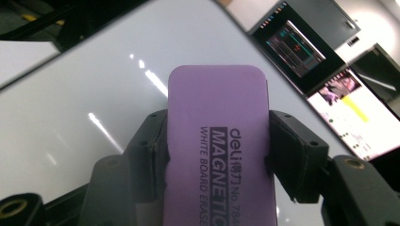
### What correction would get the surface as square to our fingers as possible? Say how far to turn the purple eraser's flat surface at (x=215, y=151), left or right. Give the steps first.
Normal (right, down, forward): (0.01, -0.10, -0.99)
Fingers: (-0.01, -0.30, 0.96)
Result: 0°.

